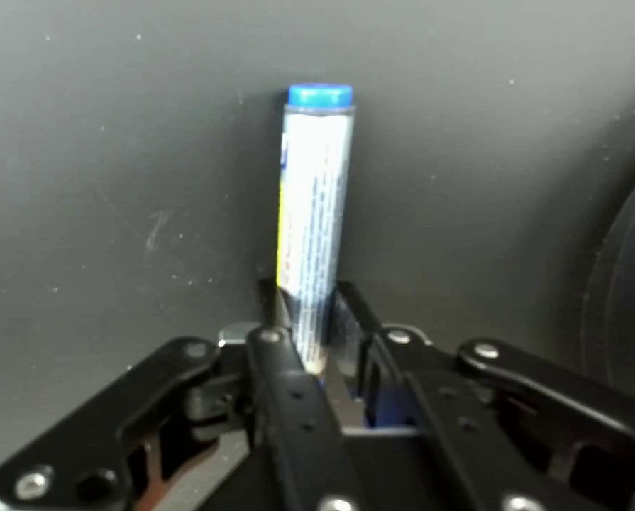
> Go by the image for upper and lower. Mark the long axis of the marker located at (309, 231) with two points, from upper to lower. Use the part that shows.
(318, 83) and (301, 374)
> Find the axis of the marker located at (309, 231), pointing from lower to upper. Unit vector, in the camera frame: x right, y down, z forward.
(0.06, -0.92, -0.38)
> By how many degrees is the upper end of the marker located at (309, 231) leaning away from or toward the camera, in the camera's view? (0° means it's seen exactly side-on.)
Toward the camera by 21 deg
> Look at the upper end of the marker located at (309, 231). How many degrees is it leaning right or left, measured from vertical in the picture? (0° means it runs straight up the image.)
Right by 3 deg
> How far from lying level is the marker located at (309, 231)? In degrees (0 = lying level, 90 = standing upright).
2 deg
